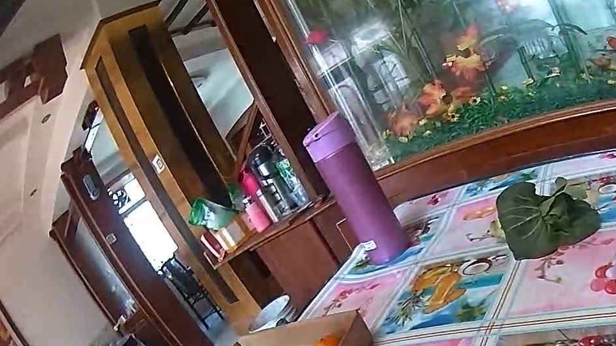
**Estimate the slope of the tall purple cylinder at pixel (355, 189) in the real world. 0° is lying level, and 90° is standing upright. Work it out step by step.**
Ends: upper (318, 121); lower (393, 258)
Axis, lower to upper (right, down, forward): [-0.51, -0.86, -0.03]
Up: [-0.51, -0.86, -0.04]
Result: 90°

